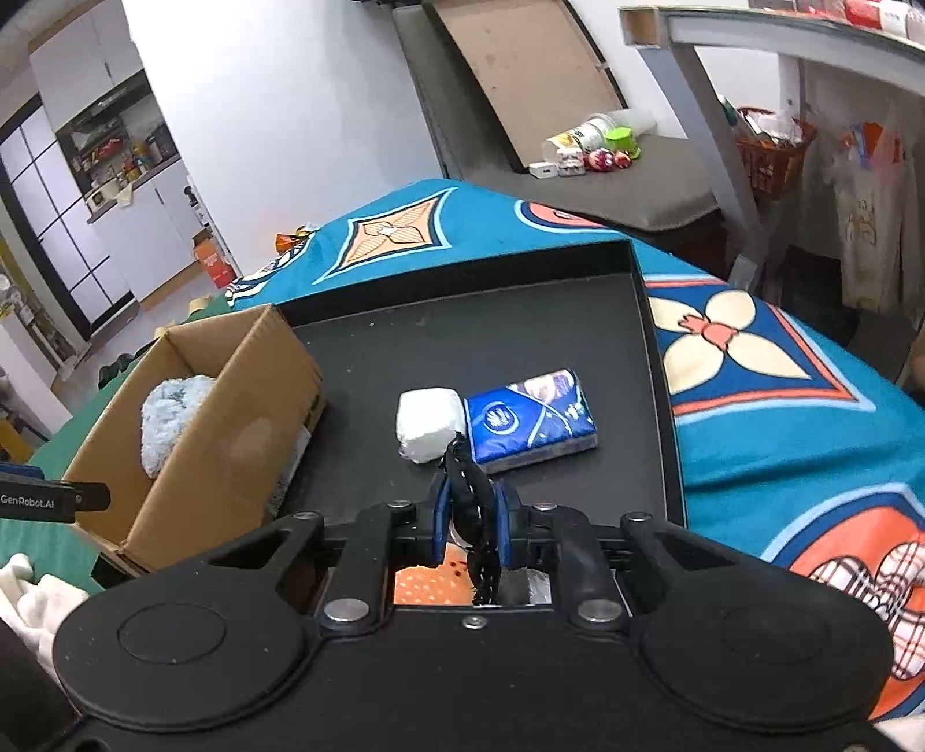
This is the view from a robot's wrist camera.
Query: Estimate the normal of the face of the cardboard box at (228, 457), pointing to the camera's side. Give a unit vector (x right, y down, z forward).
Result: [0.92, -0.14, -0.37]
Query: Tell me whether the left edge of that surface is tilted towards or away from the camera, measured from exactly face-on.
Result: towards the camera
